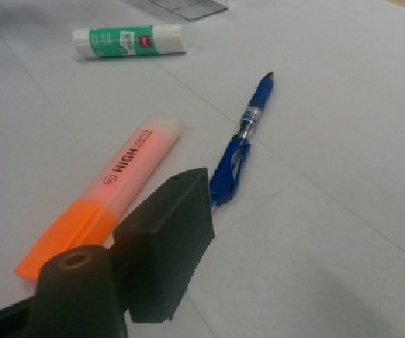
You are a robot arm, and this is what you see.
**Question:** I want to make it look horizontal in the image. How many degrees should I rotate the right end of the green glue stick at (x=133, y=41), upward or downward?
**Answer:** turn it down by 4°

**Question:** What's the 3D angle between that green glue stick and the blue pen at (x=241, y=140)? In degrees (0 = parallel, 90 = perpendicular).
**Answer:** 73°

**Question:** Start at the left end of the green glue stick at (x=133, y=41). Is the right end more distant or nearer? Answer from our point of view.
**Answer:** nearer

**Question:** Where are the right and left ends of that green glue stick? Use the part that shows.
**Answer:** (x=185, y=37) and (x=74, y=44)

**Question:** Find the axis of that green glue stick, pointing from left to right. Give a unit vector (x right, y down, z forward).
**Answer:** x=0.97, y=-0.10, z=-0.20

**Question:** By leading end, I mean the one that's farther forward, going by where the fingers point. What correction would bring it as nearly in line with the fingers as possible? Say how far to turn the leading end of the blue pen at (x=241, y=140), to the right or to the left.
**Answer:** turn it left by 10°

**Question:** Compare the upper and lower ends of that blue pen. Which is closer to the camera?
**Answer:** lower

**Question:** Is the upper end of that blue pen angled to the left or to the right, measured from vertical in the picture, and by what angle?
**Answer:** right by 23°

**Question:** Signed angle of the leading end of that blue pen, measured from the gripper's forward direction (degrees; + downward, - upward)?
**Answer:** -29

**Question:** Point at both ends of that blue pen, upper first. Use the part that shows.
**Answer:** (x=270, y=71) and (x=212, y=209)

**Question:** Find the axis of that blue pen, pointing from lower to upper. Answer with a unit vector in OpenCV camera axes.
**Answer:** x=0.35, y=-0.72, z=0.60

